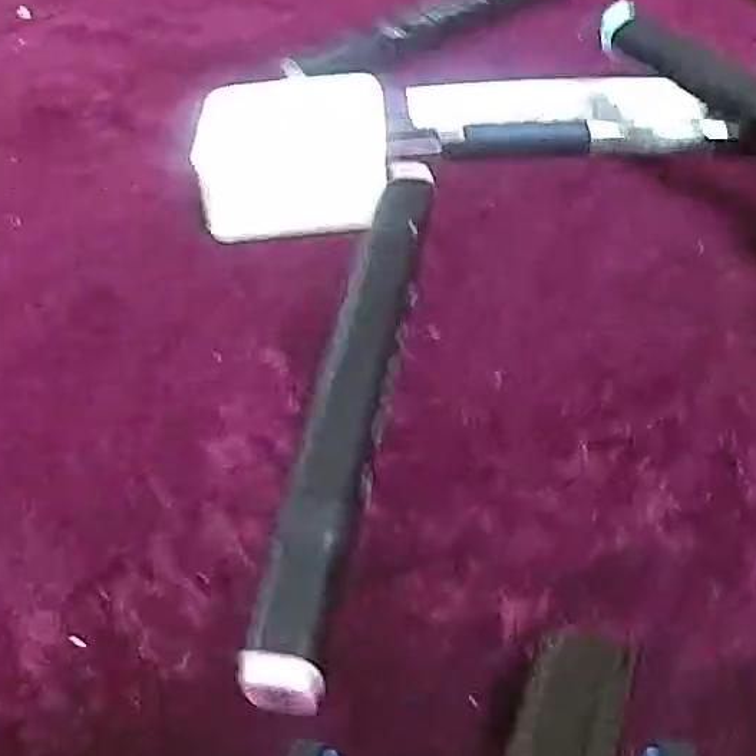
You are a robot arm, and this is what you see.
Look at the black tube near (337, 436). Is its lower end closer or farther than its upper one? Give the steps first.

Ends: lower (266, 709); upper (420, 166)
Axis, upper to lower (right, down, forward): [-0.19, 0.71, -0.68]
Result: closer

